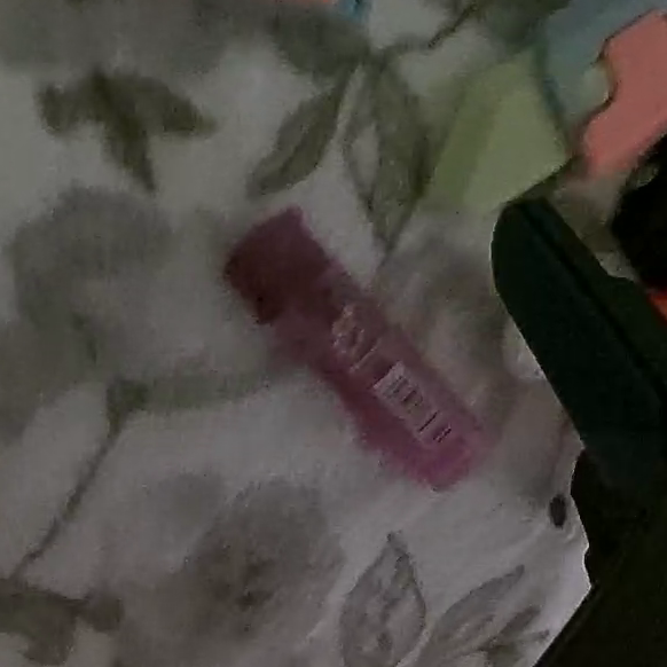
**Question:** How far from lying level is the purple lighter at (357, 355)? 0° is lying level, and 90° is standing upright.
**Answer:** 0°

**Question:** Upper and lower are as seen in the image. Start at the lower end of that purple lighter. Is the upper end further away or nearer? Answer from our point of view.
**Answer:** nearer

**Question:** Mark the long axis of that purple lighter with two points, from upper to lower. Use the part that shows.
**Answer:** (248, 233) and (469, 472)

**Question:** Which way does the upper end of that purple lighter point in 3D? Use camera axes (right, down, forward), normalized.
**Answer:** (-0.61, -0.69, -0.38)

